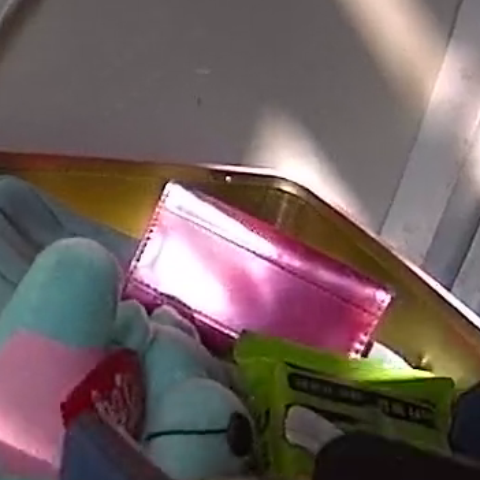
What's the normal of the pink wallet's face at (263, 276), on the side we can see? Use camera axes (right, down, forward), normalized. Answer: (-0.08, -0.03, -1.00)
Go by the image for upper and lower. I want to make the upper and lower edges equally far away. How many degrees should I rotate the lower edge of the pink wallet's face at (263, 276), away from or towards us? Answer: 0 degrees.
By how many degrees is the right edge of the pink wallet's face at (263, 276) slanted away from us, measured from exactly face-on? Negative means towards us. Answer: -3
